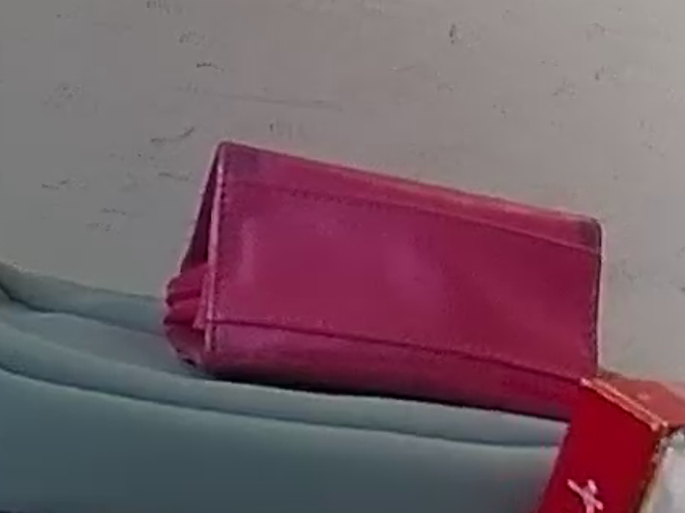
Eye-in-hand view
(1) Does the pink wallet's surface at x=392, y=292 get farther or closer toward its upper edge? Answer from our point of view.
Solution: Farther
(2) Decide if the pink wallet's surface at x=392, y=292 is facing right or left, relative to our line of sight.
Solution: Right
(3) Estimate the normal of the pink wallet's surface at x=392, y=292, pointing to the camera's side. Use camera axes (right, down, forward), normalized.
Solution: x=0.27, y=-0.25, z=-0.93
